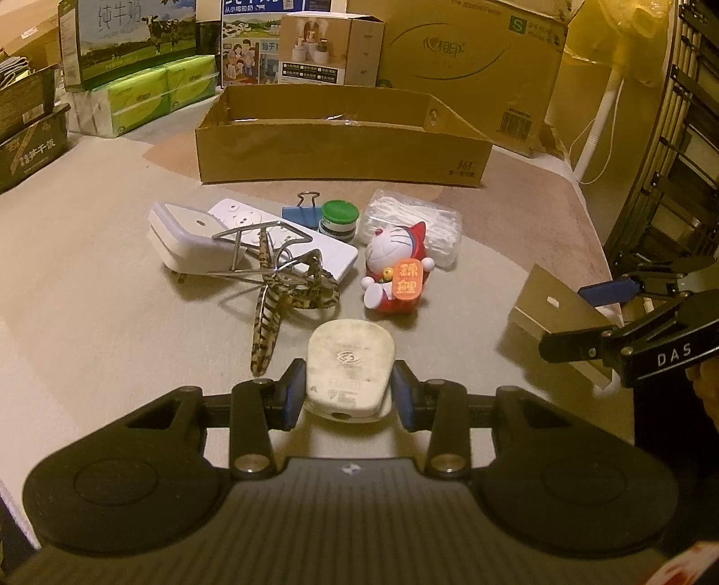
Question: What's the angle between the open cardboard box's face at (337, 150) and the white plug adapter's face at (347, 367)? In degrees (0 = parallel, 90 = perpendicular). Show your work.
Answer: Normal (right, down, forward): x=0.19, y=0.76, z=-0.63
Other normal: x=0.07, y=-0.64, z=-0.76
Result: 89°

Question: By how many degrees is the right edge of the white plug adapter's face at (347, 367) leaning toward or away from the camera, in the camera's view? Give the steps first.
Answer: Normal (right, down, forward): x=0.07, y=-0.64, z=-0.76
Result: 3° away

